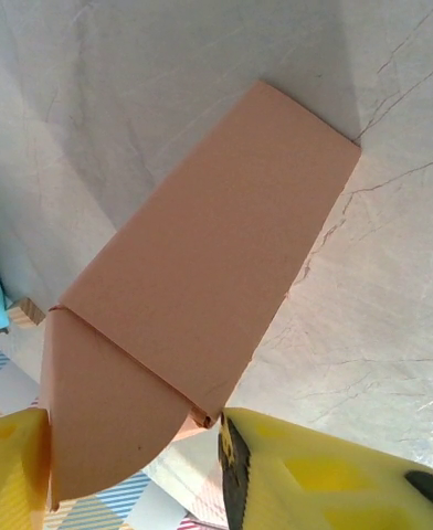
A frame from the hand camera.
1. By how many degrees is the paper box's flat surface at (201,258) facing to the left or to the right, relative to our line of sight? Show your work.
Normal (right, down, forward): x=0.39, y=-0.40, z=-0.83
Result: Right by 23°
